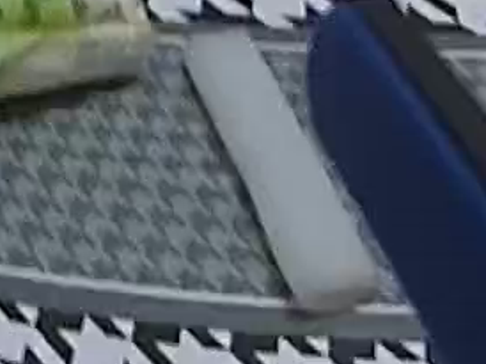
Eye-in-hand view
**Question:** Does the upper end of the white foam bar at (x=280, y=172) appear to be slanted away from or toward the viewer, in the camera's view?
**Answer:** Away

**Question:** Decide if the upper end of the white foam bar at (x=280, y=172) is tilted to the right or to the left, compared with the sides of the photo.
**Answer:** Left

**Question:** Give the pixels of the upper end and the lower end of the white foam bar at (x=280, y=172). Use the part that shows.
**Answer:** (x=210, y=32) and (x=347, y=313)

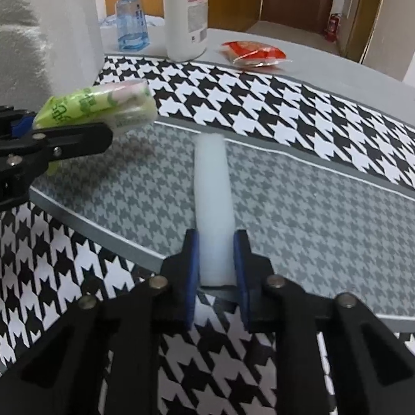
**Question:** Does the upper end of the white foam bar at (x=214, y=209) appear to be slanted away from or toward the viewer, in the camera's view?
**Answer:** Away

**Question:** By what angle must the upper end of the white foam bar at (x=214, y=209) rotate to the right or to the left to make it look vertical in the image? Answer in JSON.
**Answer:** {"turn": "right", "degrees": 5}

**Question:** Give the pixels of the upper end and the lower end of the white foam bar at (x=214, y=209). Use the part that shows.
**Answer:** (x=208, y=133) and (x=220, y=286)

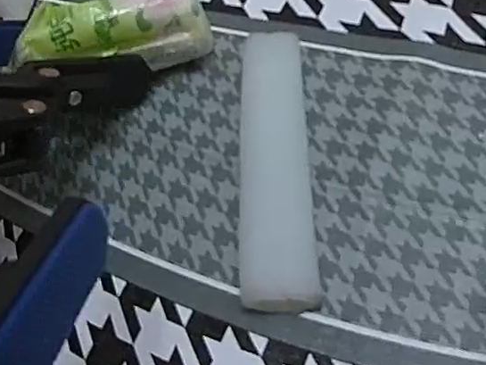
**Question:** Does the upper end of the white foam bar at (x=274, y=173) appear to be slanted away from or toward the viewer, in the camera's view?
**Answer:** Away

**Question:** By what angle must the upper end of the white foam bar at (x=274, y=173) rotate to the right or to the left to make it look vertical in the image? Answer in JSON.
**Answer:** {"turn": "right", "degrees": 2}

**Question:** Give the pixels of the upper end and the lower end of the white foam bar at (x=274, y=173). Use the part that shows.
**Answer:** (x=272, y=33) and (x=280, y=312)

